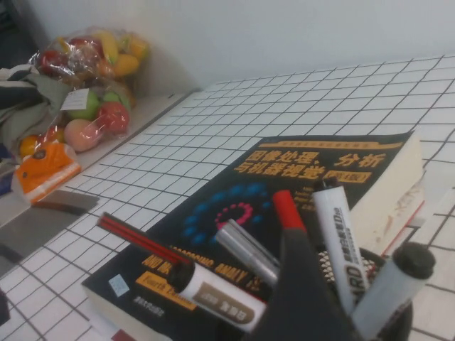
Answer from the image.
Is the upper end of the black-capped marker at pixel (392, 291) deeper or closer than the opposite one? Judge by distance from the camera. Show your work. Ends: upper (425, 247); lower (359, 334)
Axis, lower to upper (right, down, forward): [0.24, -0.78, -0.58]
Result: closer
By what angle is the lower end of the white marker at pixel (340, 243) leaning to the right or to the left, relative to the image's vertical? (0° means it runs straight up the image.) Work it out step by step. Ends: lower (360, 312); upper (323, 179)
Result: to the right by 16°
